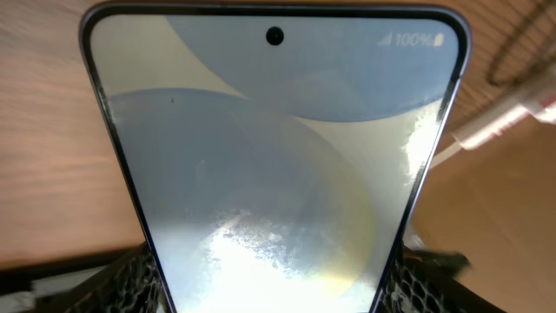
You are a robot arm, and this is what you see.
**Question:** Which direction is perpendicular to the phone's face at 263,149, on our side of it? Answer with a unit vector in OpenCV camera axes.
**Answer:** x=-0.02, y=0.49, z=-0.87

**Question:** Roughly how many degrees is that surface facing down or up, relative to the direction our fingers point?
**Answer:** 3 deg down

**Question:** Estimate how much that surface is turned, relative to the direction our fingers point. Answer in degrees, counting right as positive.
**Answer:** -1

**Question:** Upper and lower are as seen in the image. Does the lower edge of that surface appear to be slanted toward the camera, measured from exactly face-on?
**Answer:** No

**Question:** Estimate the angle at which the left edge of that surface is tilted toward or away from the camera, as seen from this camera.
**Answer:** 4 deg away

